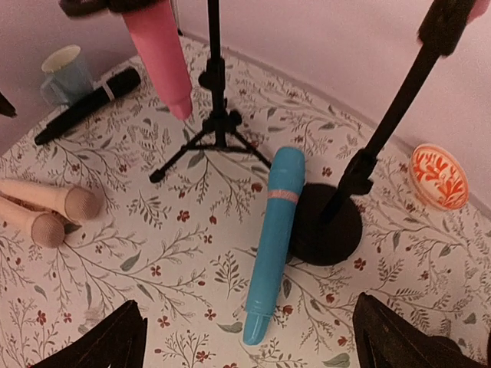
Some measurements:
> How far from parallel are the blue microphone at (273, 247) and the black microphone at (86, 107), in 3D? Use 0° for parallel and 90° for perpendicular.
38°
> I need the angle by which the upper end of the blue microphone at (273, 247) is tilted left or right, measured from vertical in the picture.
Right by 11°
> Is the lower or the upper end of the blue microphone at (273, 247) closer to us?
Lower
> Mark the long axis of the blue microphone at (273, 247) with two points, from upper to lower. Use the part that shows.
(291, 147) and (251, 345)
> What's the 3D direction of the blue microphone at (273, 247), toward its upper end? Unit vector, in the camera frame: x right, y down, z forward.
[0.22, -0.91, 0.35]
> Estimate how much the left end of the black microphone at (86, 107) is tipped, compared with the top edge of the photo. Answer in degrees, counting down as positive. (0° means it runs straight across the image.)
34
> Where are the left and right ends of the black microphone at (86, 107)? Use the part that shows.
(36, 144) and (138, 74)
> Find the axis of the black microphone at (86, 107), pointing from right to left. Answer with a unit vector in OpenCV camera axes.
[-0.77, 0.57, -0.30]
